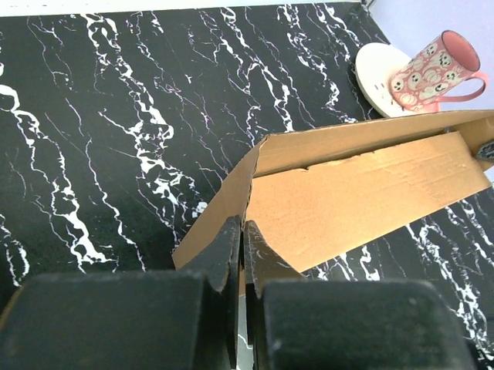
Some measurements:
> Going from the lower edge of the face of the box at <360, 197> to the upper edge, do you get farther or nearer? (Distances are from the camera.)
Farther
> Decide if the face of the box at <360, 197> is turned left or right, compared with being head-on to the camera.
Right
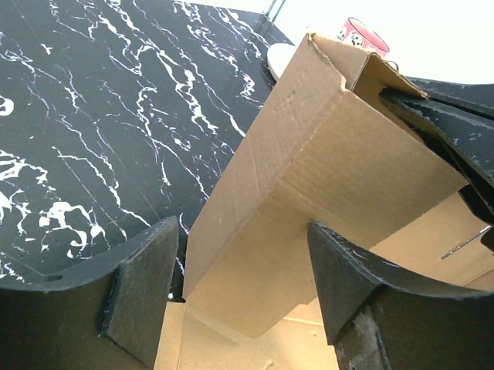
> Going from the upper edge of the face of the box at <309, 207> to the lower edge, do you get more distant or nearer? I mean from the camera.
More distant
